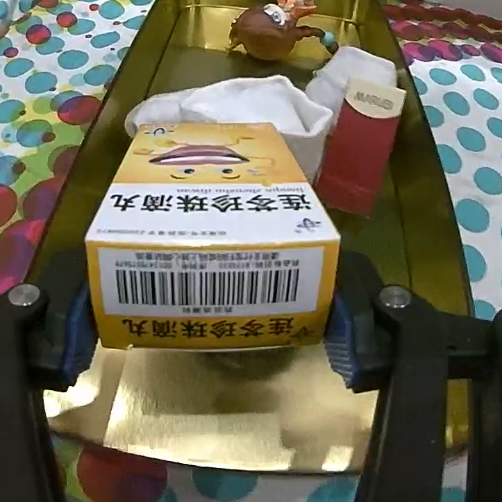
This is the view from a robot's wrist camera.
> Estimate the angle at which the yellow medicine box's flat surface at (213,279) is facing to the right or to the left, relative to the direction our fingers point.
0 degrees
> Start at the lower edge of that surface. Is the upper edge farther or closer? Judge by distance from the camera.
Closer
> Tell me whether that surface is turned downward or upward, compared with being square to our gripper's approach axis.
Up
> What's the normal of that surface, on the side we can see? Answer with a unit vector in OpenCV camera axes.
x=0.12, y=0.41, z=-0.91
